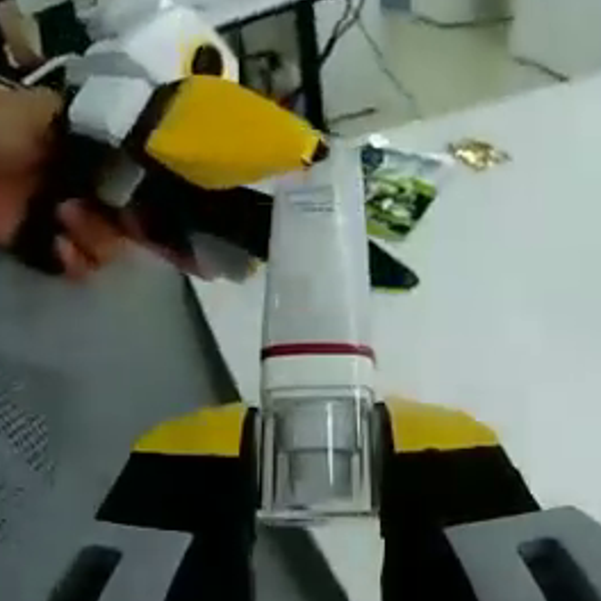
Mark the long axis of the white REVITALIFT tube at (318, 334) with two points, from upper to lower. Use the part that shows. (320, 142) and (314, 524)
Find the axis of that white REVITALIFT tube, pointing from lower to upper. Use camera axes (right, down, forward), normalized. (0.03, -0.90, 0.43)
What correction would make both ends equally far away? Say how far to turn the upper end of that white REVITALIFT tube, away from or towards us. turn it 25° towards us
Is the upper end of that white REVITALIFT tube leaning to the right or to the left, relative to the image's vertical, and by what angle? 1° right
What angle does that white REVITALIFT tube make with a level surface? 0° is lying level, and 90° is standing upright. 17°
